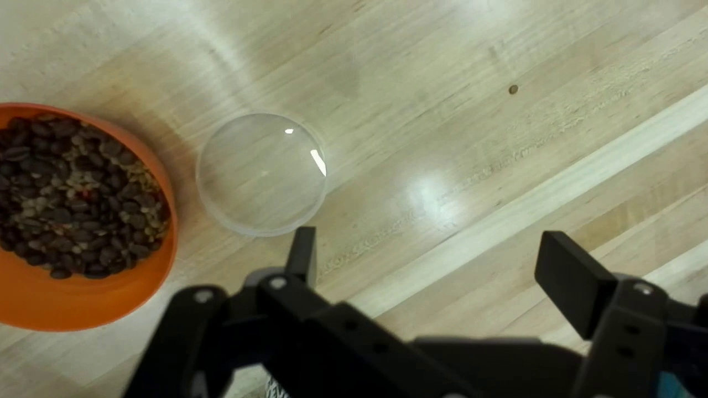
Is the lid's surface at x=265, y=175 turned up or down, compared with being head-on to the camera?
Down
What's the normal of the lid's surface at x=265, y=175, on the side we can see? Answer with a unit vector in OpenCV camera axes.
x=0.17, y=0.34, z=-0.92
